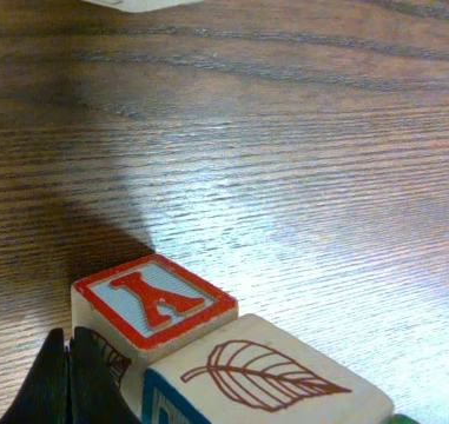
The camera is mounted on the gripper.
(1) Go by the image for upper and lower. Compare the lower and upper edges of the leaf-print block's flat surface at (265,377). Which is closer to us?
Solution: Lower.
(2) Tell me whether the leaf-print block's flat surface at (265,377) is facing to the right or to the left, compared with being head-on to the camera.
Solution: Right.
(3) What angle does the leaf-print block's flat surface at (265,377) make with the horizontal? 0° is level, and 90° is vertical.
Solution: 88°.
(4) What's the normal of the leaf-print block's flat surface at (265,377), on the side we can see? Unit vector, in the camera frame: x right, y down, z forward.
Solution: [0.12, -0.91, -0.39]
